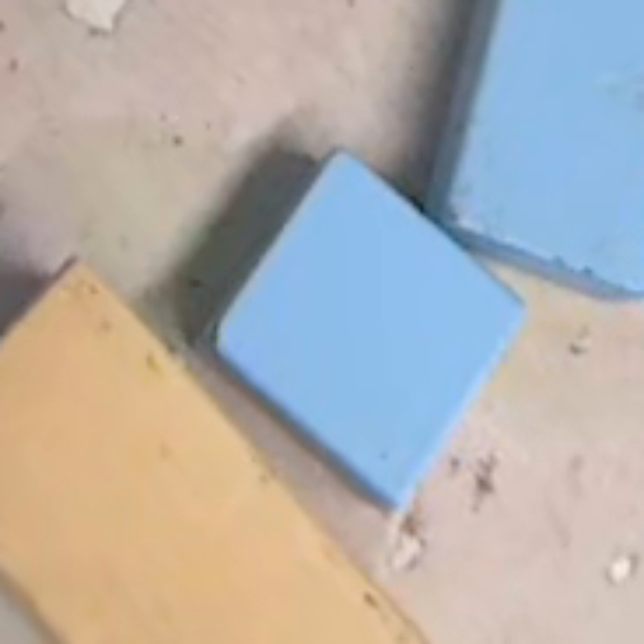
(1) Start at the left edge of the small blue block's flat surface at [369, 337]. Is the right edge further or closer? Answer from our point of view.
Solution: Further.
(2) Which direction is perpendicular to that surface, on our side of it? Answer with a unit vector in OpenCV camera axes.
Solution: [0.16, -0.05, -0.99]
